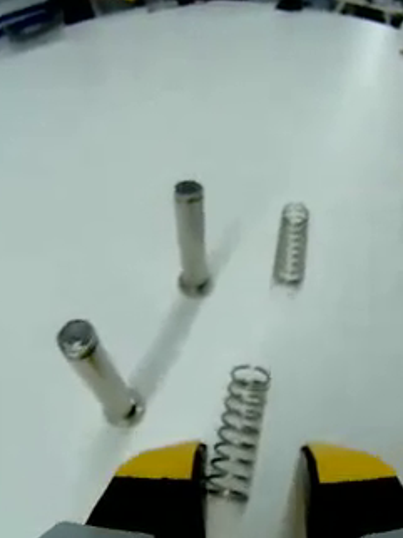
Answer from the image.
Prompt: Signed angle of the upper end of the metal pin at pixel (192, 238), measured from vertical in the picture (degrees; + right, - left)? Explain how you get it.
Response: Ends: upper (187, 181); lower (197, 296)
Result: -5

